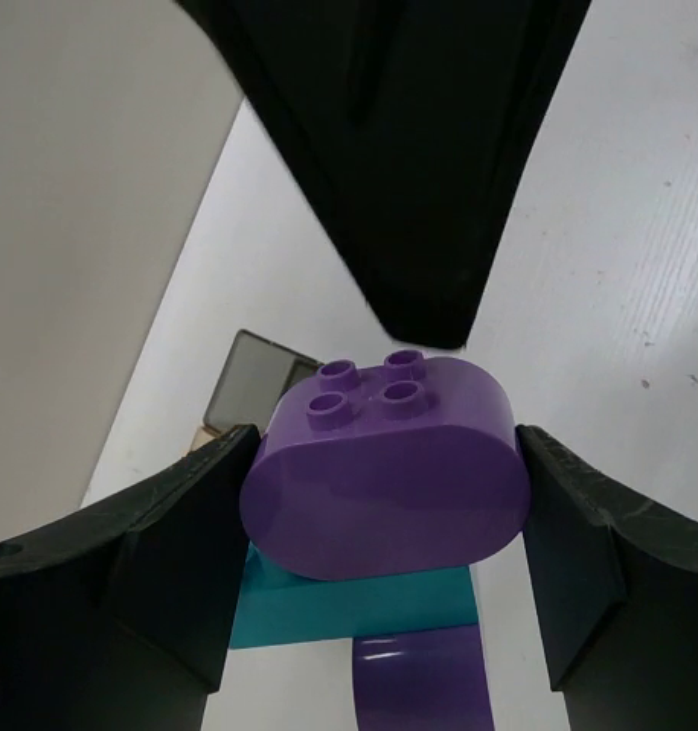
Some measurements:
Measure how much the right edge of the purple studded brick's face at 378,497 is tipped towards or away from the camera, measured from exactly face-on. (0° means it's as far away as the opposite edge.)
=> Towards the camera by 5°
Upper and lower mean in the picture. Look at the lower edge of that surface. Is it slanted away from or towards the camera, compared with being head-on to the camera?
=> Away from the camera
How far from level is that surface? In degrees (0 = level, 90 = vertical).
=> 47°
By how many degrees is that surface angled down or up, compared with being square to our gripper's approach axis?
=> Up by 26°
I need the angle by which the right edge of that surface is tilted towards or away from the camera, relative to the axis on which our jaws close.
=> Towards the camera by 2°
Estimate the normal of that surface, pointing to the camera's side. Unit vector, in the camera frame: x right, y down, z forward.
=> x=-0.12, y=0.40, z=-0.91
